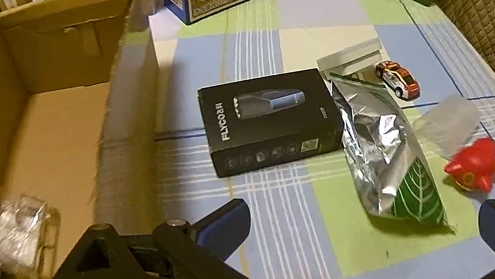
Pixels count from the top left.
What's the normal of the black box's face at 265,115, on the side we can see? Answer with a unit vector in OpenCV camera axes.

[-0.06, -0.59, -0.81]

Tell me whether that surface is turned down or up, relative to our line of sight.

Up.

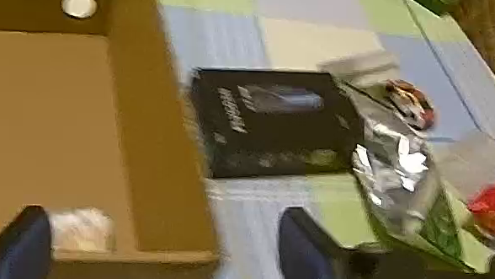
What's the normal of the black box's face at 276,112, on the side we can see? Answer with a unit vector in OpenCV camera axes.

[0.31, -0.67, -0.68]

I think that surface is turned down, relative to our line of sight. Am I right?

No.

